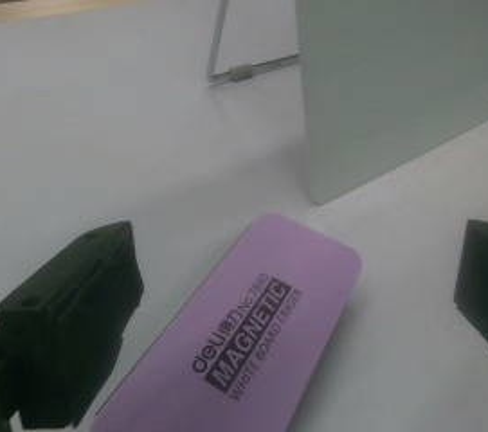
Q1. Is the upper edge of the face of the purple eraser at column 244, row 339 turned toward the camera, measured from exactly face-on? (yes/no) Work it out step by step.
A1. Normal (right, down, forward): [0.06, -0.69, -0.72]
Result: no

